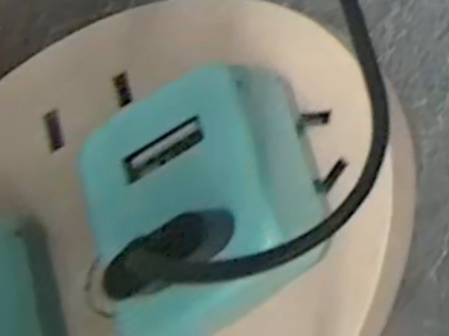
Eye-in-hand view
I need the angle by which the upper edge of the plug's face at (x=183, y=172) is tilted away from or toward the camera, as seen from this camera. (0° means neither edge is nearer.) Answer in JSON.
{"direction": "away", "degrees": 7}
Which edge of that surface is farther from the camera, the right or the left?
left
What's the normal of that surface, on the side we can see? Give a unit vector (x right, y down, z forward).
(-0.30, -0.10, -0.95)
